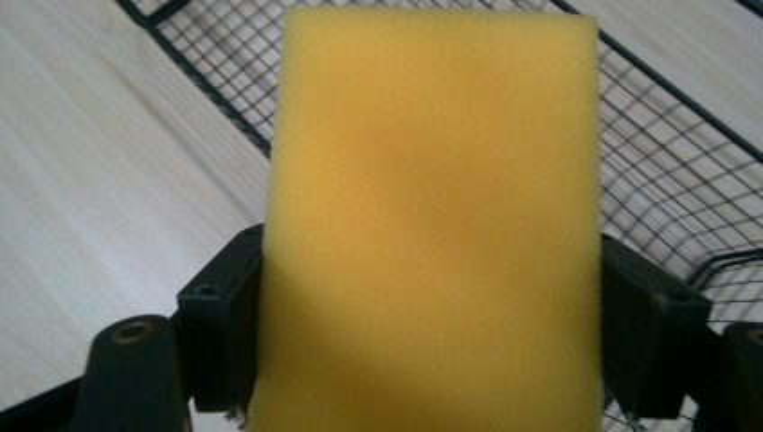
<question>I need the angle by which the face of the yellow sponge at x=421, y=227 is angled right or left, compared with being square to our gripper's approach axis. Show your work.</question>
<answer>Normal (right, down, forward): (-0.02, -0.04, -1.00)
Fingers: (-0.01, -0.31, 0.95)
Result: 2° left</answer>
